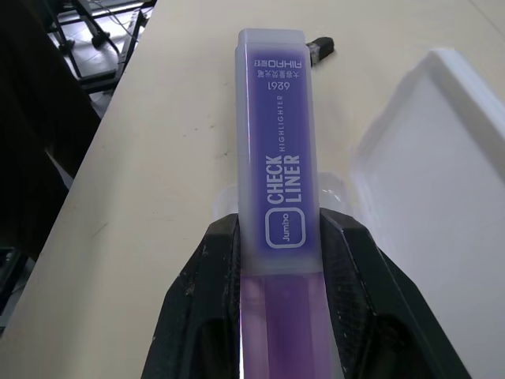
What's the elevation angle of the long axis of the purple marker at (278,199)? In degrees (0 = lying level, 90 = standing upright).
30 degrees
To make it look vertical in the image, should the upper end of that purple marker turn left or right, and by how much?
turn it 3 degrees right
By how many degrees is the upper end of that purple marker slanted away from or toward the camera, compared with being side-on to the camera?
6 degrees away from the camera
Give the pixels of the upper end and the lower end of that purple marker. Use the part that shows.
(268,27) and (288,378)
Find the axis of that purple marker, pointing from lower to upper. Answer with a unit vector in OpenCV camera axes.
(-0.05, -0.99, 0.11)
